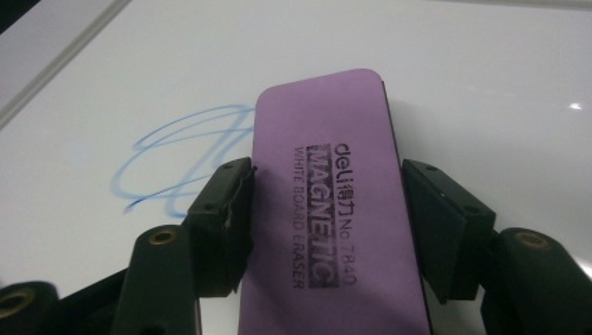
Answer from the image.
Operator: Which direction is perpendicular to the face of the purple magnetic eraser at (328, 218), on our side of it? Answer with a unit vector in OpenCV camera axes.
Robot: [-0.24, -0.42, -0.87]
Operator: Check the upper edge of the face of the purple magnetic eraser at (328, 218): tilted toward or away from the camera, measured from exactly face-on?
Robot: away from the camera
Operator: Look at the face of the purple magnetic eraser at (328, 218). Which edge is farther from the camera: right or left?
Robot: the left edge
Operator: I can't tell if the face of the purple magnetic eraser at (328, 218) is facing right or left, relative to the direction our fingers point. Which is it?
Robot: left
